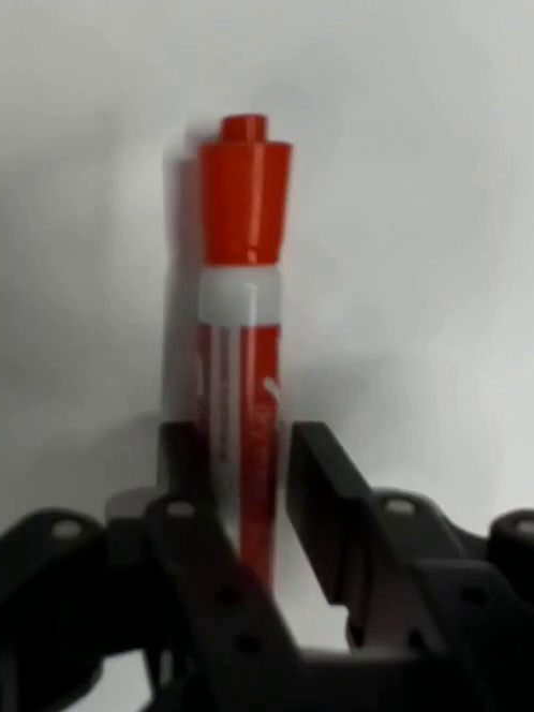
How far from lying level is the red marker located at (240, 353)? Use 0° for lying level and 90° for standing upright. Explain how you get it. Ends: upper (236, 115); lower (245, 586)
Axis, lower to upper (right, down, forward): x=-0.02, y=-0.99, z=-0.13
Up: x=0.38, y=0.20, z=-0.90
Result: 5 degrees
